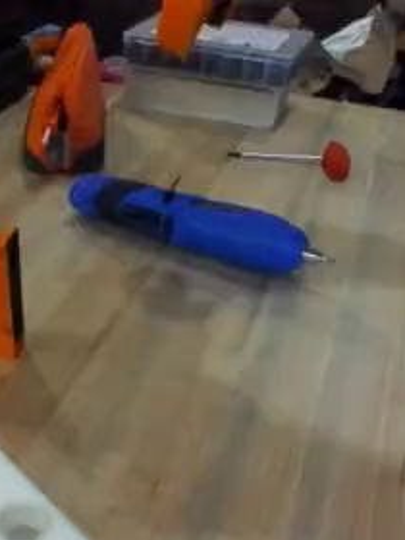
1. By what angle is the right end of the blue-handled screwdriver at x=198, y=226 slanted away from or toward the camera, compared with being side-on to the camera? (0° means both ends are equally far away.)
Toward by 22 degrees.
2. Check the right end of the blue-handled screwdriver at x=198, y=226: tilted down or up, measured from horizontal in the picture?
Down.
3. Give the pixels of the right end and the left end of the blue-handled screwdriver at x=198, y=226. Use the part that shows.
x=329, y=264 and x=70, y=188
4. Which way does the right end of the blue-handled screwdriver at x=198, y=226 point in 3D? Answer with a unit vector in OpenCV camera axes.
x=0.89, y=0.29, z=-0.34
